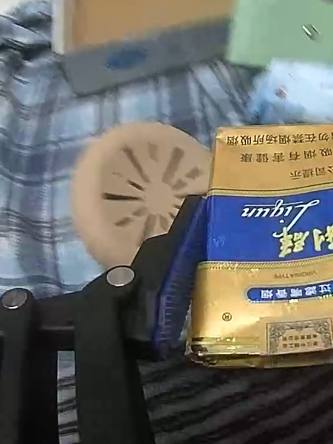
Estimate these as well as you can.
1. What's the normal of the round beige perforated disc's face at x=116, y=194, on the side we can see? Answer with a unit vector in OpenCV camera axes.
x=0.40, y=-0.30, z=-0.86
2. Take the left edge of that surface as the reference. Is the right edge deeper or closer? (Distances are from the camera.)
Deeper.
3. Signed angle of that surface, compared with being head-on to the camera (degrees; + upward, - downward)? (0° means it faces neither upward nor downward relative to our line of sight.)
22
